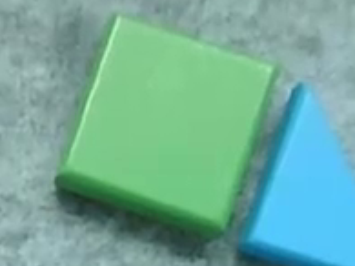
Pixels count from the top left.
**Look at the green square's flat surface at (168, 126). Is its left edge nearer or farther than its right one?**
nearer

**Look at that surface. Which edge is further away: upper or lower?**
the upper edge

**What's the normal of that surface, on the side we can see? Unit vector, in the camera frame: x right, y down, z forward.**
(0.22, -0.38, -0.90)

